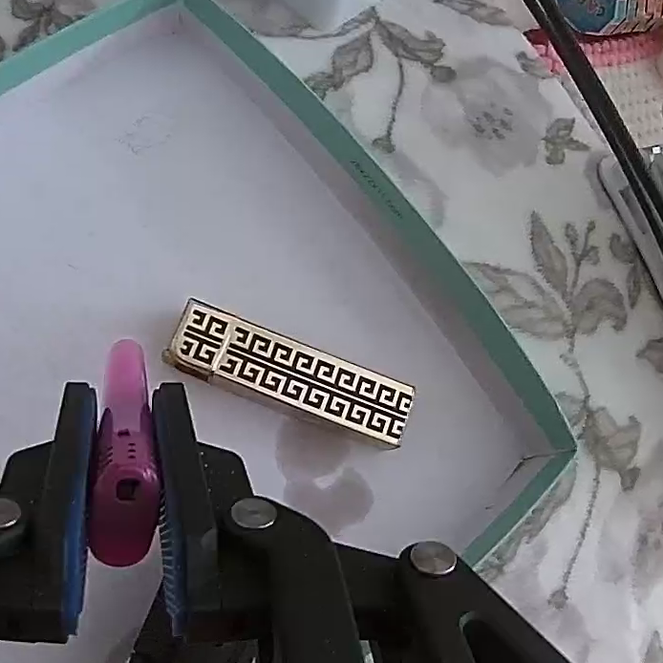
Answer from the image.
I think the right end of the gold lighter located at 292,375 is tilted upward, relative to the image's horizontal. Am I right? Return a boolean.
False

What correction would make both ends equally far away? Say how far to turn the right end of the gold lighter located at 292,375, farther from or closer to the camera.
Turn it closer to the camera by 7 degrees

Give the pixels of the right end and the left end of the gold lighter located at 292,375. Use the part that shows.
408,420 and 175,328

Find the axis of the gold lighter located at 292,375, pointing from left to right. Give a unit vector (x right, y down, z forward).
x=0.92, y=0.37, z=0.15

